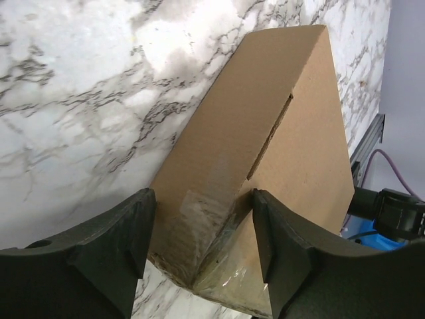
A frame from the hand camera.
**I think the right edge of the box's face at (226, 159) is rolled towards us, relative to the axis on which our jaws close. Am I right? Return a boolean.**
true

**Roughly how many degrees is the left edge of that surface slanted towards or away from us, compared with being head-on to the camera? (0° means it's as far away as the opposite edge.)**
28 deg away from us

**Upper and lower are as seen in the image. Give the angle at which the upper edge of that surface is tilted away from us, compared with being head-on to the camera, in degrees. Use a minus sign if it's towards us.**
32

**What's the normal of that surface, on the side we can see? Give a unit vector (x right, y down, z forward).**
x=-0.45, y=-0.49, z=-0.75

